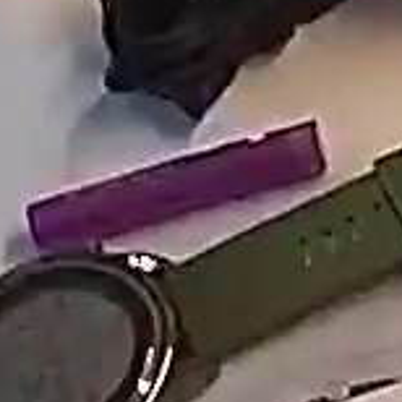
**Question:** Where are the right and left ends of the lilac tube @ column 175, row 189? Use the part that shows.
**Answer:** column 323, row 146 and column 28, row 235

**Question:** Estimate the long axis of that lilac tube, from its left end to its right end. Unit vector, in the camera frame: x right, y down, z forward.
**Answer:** x=0.96, y=-0.27, z=-0.11

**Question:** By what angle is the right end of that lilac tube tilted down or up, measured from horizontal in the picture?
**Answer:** Up by 17°.

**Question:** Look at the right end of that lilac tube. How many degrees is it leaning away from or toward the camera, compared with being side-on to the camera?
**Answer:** Toward the camera by 7°.

